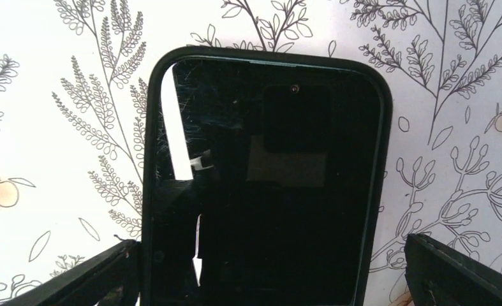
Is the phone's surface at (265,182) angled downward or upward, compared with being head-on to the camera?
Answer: Down.
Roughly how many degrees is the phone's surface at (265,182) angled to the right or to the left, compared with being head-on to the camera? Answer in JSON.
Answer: {"direction": "right", "degrees": 5}
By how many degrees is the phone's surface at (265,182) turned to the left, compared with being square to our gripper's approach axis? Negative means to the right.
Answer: -8
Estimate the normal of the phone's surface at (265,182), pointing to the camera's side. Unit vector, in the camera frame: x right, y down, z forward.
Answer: (0.03, 0.17, -0.99)
